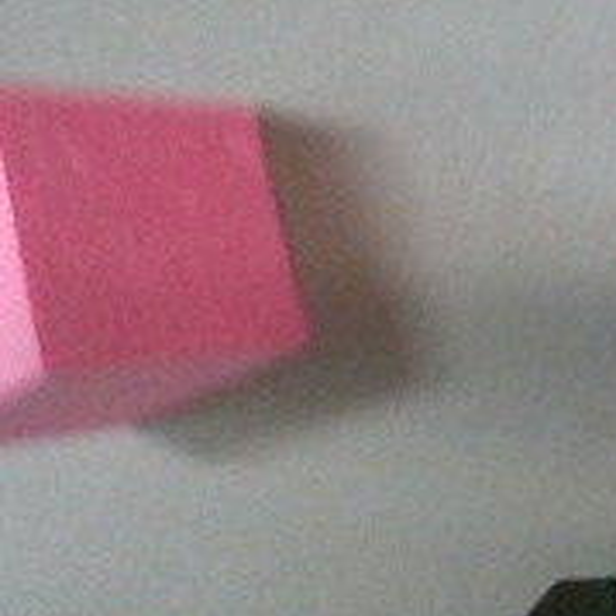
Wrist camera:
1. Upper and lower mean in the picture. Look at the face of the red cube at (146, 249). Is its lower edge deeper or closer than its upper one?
Closer.
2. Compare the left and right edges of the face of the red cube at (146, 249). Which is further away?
Right.
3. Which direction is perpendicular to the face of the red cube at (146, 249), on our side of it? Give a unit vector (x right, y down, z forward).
[0.72, -0.29, -0.63]
